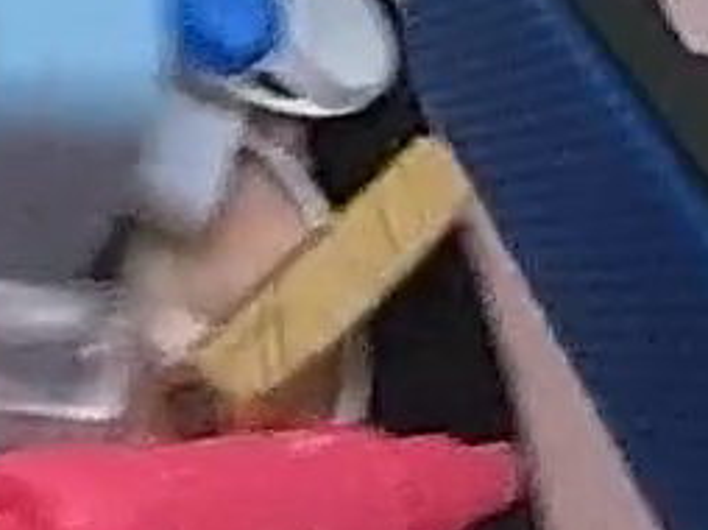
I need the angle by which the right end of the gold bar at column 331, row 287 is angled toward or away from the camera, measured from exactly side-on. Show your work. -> Ends: right column 454, row 160; left column 202, row 408
Axis, left to right (right, down, forward): [0.47, -0.48, 0.74]
Result: 47 degrees away from the camera
